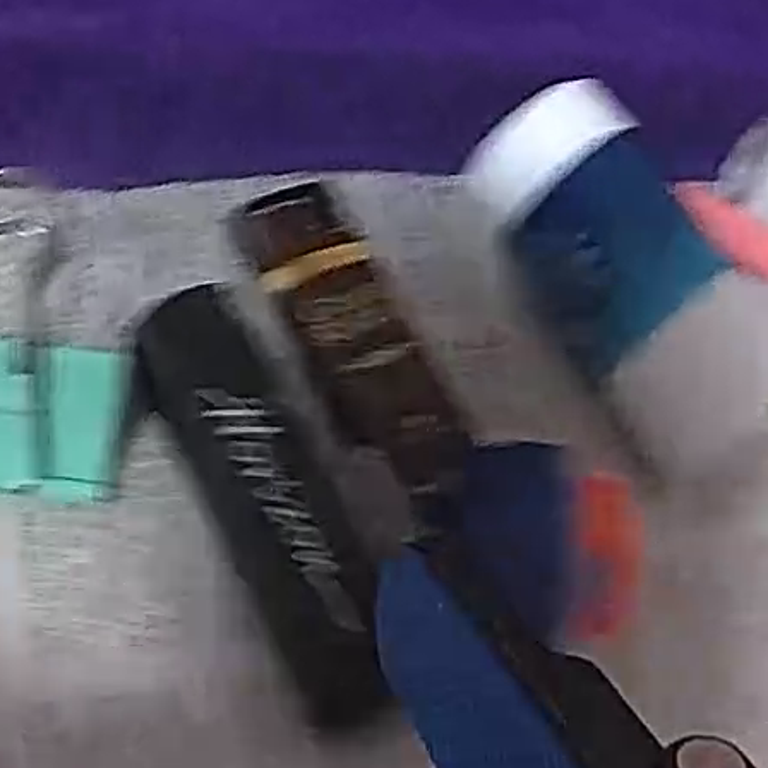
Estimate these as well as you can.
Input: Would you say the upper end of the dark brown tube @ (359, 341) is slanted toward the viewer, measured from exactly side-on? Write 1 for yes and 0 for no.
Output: 0
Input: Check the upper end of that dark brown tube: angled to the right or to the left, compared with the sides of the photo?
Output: to the left
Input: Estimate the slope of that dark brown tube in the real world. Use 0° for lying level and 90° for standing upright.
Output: 1 deg
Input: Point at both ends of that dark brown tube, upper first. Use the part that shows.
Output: (264, 189) and (448, 495)
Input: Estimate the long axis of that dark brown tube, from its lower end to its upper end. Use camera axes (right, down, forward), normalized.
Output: (-0.51, -0.83, 0.24)
